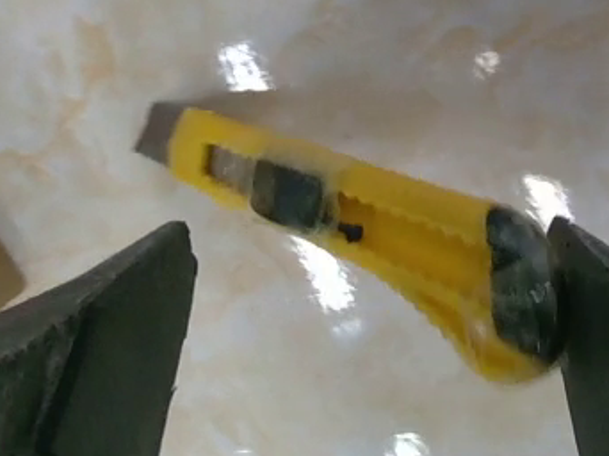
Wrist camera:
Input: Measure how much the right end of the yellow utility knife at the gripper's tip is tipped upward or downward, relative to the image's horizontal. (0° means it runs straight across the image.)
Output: 25 degrees downward
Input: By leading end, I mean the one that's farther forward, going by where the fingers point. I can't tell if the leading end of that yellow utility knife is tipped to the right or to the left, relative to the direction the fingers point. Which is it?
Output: to the left
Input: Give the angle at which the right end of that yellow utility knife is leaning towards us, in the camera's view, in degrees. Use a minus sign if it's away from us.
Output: 51
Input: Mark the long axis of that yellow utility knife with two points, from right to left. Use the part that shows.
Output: (576, 319) and (147, 115)
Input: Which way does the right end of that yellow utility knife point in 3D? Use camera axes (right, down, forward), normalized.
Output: (0.59, 0.32, -0.74)
